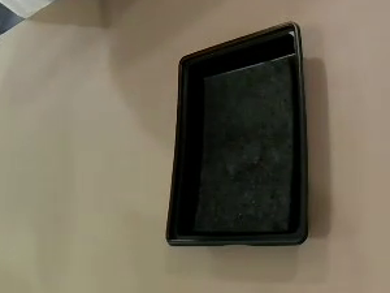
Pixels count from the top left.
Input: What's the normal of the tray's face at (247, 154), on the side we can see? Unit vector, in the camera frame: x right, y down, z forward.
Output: (-0.56, -0.35, -0.76)
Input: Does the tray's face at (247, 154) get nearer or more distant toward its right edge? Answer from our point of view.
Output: nearer
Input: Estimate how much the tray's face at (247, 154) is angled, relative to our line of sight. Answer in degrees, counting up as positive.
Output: 23
